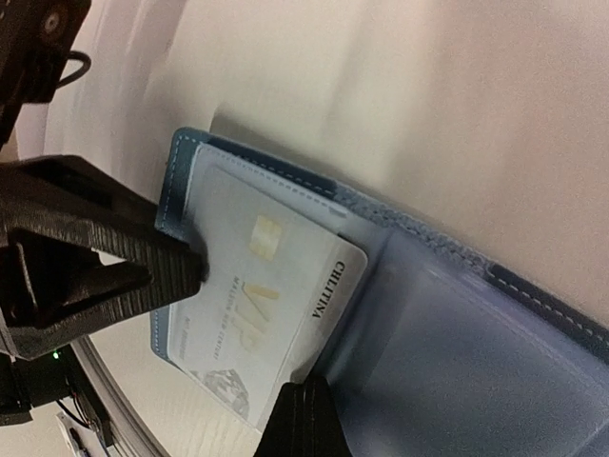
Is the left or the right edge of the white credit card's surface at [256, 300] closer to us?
the right edge

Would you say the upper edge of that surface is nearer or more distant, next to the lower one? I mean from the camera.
nearer

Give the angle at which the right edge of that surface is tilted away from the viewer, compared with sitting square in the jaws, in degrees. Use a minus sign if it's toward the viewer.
-33

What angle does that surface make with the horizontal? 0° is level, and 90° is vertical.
4°

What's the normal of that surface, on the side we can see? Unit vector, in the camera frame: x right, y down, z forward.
[-0.52, 0.13, -0.85]

